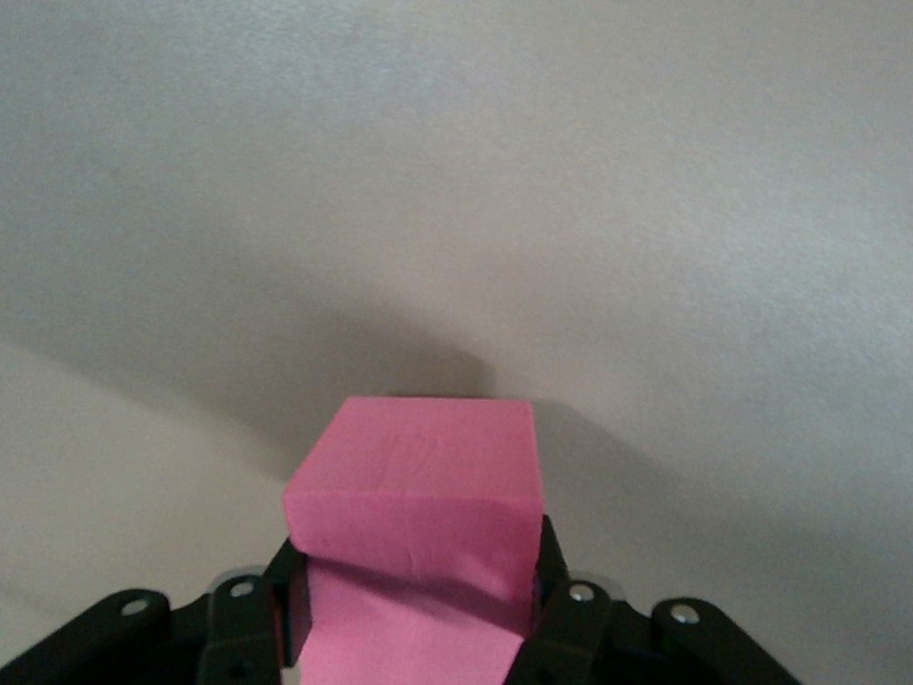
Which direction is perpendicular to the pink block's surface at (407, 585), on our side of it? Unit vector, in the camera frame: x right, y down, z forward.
[-0.07, 0.29, -0.95]
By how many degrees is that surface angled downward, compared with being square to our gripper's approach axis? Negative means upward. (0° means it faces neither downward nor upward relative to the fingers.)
12
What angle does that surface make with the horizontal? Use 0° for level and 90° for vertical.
2 deg.
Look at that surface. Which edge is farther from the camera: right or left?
The left edge.
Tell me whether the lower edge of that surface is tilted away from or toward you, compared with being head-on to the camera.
Away from me.
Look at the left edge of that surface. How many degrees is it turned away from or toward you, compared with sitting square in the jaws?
Away from me by 4 deg.
